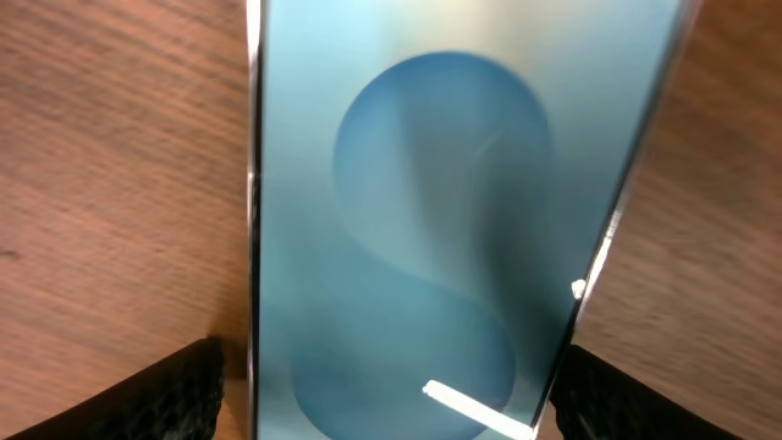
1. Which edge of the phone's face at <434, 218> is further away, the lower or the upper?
the lower edge
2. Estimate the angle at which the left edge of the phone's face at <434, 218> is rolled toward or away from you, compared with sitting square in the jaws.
toward me by 1 degree
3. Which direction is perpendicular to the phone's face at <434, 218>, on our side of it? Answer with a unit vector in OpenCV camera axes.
(0.01, 0.37, -0.93)
